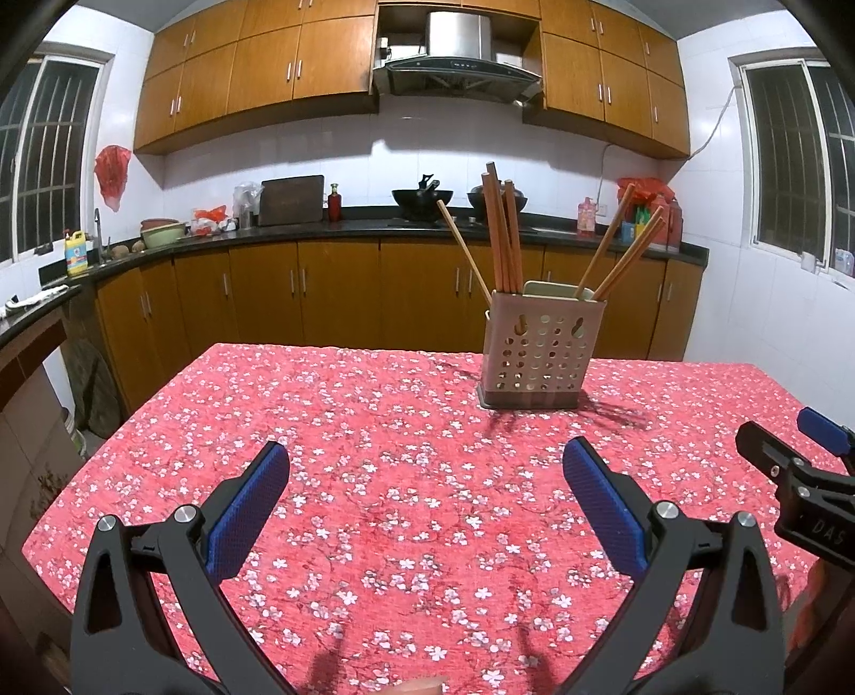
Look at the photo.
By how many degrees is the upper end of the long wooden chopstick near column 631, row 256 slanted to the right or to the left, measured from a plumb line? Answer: 29 degrees to the right
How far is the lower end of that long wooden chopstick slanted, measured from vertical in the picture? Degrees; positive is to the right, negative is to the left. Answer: -38
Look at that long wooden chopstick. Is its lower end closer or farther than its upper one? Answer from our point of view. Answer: farther
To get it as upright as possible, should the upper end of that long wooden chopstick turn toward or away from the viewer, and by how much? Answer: turn it 7 degrees away from the viewer
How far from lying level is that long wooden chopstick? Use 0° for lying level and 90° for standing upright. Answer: 60 degrees
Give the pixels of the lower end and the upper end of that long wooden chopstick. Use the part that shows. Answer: column 594, row 301 and column 664, row 210
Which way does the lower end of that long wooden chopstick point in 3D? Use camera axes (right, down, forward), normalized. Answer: (-0.37, 0.64, 0.67)
